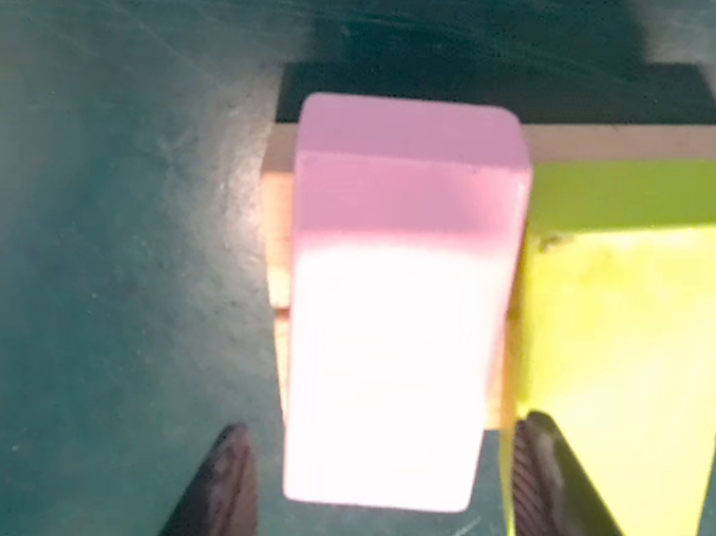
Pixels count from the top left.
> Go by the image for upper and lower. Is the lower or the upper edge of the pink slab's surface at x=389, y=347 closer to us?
upper
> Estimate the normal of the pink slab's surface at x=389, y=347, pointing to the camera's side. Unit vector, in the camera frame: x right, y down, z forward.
(-0.04, 0.64, -0.77)
